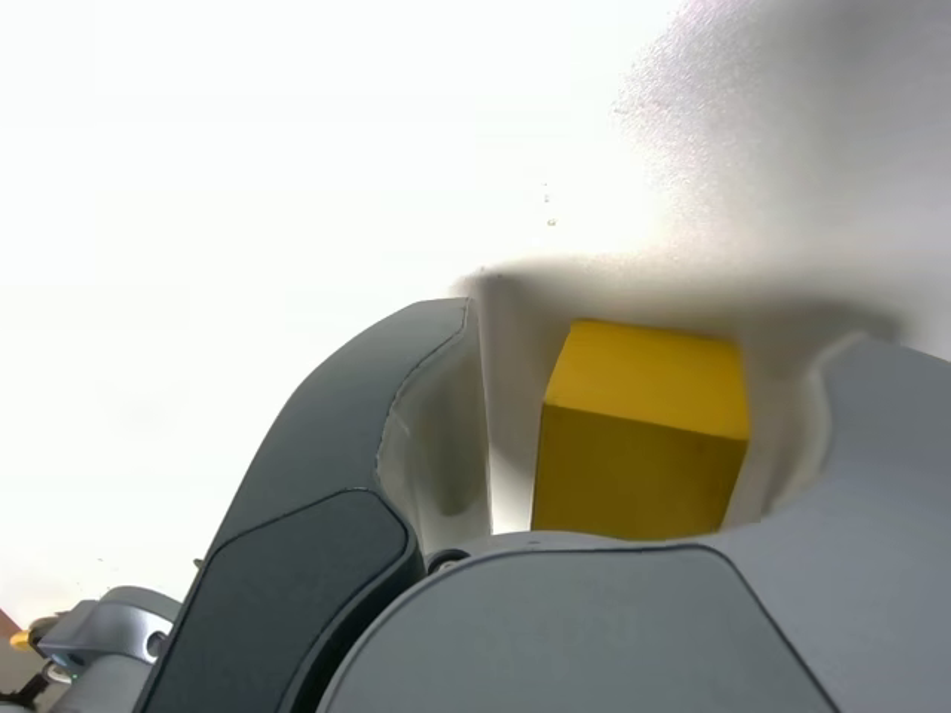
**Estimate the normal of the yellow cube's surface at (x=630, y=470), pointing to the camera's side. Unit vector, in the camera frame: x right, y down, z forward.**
(-0.31, 0.41, -0.86)

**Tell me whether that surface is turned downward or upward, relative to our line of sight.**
downward

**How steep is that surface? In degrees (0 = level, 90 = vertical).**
5 degrees

